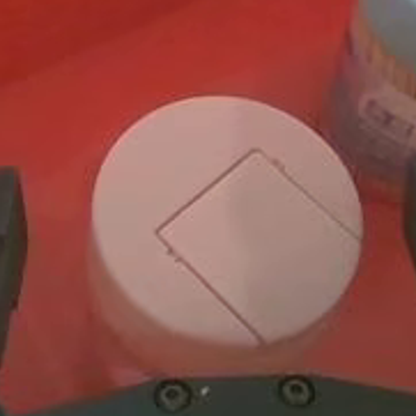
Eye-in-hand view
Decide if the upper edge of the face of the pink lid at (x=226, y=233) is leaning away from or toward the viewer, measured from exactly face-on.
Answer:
away
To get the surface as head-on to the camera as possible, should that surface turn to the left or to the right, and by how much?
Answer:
turn it left by 6 degrees
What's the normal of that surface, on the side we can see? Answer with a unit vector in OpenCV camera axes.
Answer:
(0.08, -0.39, -0.92)
